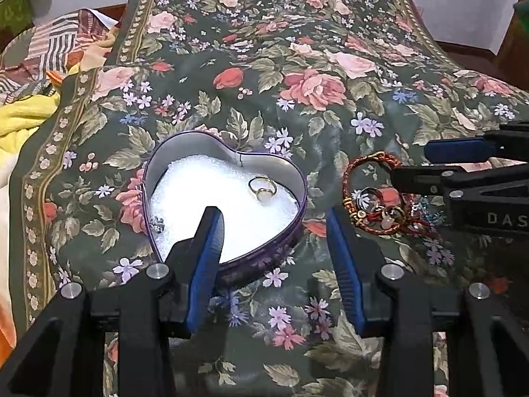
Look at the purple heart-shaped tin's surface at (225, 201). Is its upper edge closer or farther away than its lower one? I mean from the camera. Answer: Farther away.
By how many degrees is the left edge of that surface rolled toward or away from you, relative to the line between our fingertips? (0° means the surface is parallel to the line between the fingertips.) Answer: 5 degrees toward me.
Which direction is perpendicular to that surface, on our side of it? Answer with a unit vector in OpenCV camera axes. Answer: [0.07, -0.54, -0.84]
